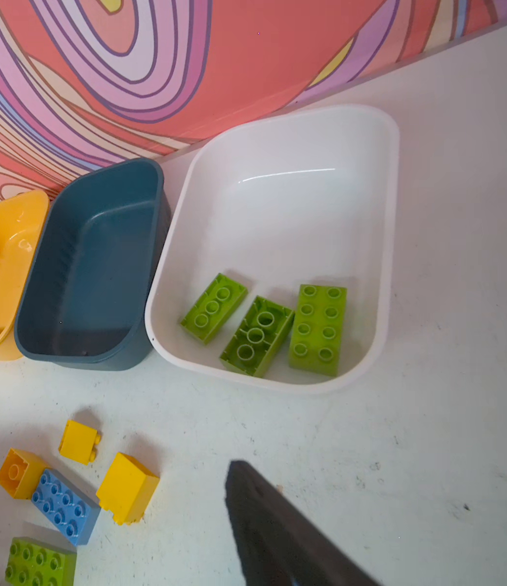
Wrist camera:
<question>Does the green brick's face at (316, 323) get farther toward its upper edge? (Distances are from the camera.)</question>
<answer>yes</answer>
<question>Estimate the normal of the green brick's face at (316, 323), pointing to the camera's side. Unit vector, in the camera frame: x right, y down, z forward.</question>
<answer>(-0.14, -0.44, -0.89)</answer>
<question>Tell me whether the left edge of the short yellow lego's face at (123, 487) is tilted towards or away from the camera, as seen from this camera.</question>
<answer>away from the camera</answer>
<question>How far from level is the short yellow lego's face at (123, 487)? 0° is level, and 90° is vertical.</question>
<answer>1 deg</answer>
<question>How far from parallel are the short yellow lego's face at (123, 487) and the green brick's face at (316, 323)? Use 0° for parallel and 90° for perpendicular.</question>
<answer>1 deg</answer>
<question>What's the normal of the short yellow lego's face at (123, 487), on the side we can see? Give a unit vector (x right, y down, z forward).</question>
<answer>(-0.16, -0.45, -0.88)</answer>
